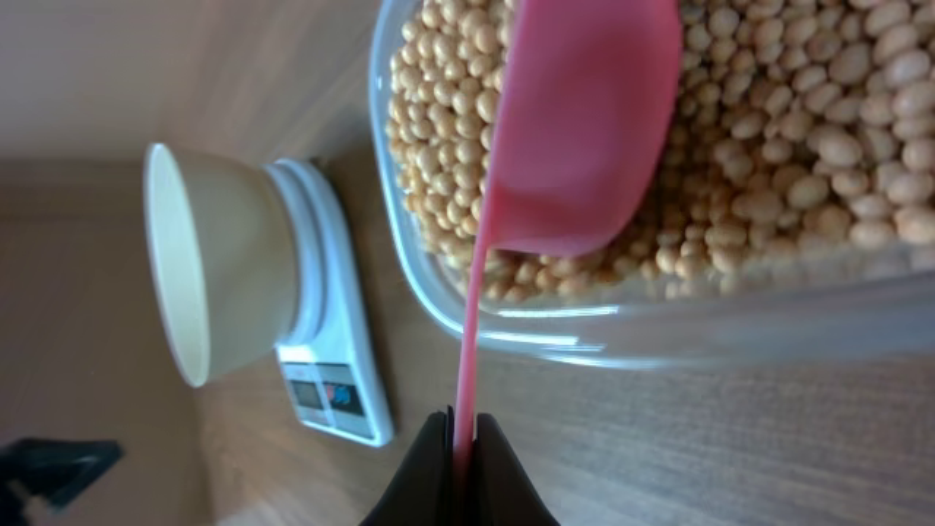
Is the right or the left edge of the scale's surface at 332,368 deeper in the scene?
Left

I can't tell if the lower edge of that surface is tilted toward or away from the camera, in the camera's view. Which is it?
Away

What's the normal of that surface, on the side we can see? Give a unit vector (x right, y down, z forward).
(-0.72, 0.23, -0.65)

